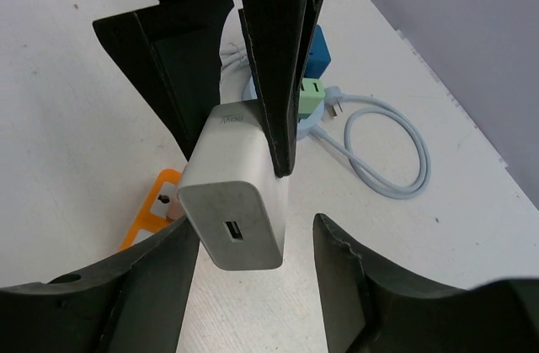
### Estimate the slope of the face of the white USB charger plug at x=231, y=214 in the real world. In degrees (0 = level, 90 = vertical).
69°

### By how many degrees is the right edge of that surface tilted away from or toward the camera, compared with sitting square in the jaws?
1° away from the camera

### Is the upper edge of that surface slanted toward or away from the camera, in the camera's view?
toward the camera

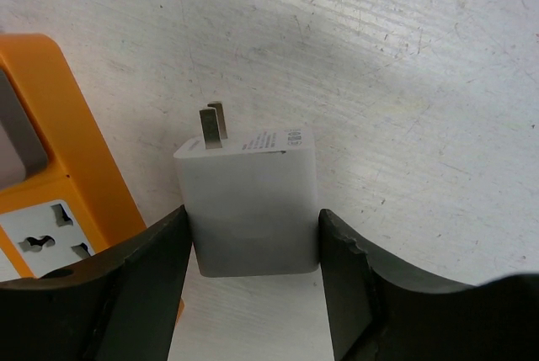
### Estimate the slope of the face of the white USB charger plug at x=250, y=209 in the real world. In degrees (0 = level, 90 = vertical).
1°

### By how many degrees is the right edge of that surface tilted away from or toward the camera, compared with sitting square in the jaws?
3° toward the camera

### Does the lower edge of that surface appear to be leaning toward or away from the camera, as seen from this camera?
away from the camera

